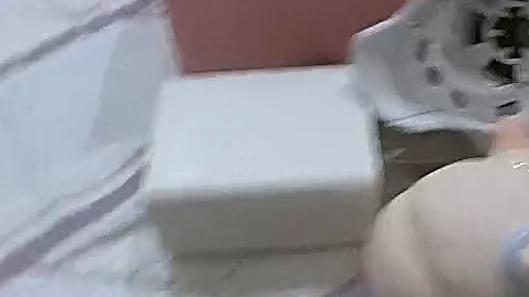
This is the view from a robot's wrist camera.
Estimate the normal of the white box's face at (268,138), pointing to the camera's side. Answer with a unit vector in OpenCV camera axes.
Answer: (-0.13, -0.66, -0.74)
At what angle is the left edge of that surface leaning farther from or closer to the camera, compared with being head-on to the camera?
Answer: 9 degrees farther from the camera.
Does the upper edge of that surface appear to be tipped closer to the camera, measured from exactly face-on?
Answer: Nope.
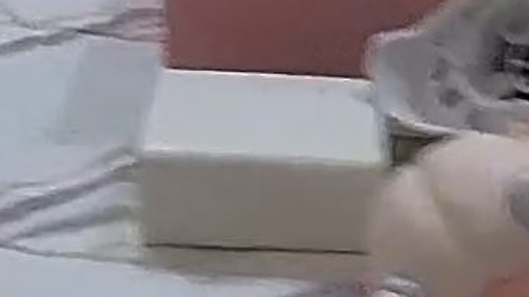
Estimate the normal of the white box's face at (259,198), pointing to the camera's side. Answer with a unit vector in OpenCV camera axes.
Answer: (-0.04, 0.34, -0.94)
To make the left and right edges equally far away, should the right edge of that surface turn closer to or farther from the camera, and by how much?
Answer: Turn it 2 degrees farther from the camera.
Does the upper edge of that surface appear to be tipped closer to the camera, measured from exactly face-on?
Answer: Yep.
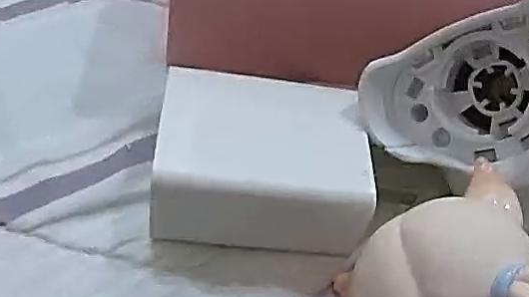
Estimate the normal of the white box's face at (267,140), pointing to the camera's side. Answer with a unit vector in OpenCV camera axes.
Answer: (0.16, -0.67, -0.73)
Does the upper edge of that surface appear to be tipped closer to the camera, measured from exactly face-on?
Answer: Nope.
